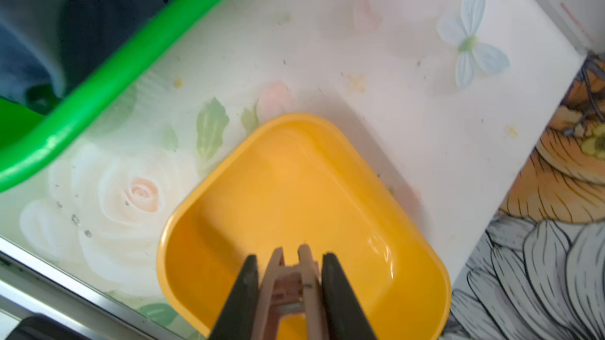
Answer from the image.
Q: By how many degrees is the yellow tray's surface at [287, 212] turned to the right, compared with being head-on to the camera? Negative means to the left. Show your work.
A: Normal (right, down, forward): [0.29, 0.22, -0.93]
Result: 14
